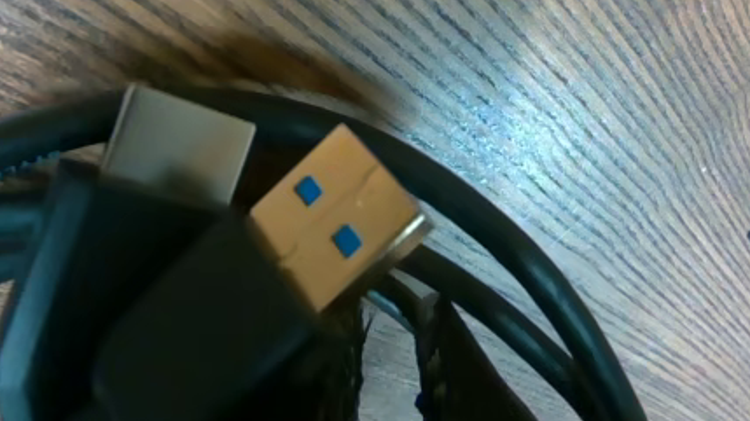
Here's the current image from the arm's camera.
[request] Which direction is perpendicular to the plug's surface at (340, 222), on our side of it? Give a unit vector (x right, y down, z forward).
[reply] x=-0.13, y=-0.05, z=-0.99
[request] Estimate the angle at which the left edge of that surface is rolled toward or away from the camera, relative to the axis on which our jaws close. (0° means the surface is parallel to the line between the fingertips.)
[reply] 5 degrees away
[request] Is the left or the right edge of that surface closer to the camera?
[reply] Right
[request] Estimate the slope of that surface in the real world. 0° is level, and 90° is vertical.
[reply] 51 degrees
